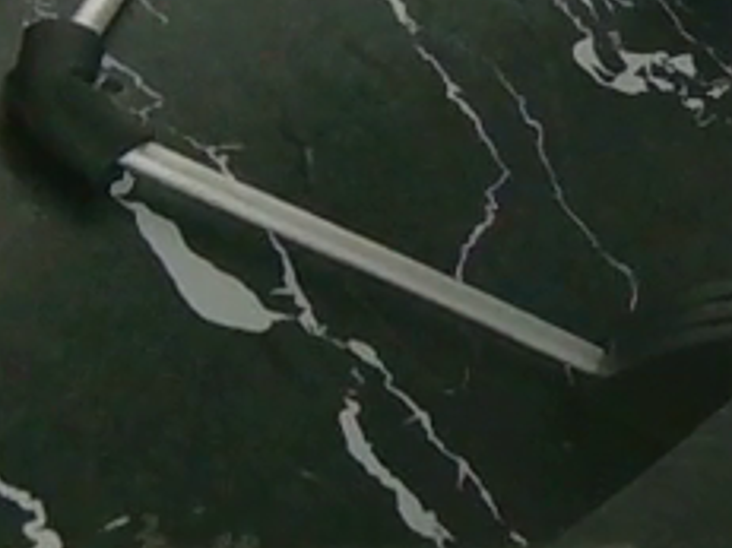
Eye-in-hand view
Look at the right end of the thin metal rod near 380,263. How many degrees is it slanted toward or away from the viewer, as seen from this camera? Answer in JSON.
{"direction": "away", "degrees": 10}
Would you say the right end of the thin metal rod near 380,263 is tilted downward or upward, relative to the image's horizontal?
Down
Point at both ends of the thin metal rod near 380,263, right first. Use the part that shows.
609,366 and 127,149
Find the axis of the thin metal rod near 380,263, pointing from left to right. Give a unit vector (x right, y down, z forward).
(0.89, 0.43, 0.17)
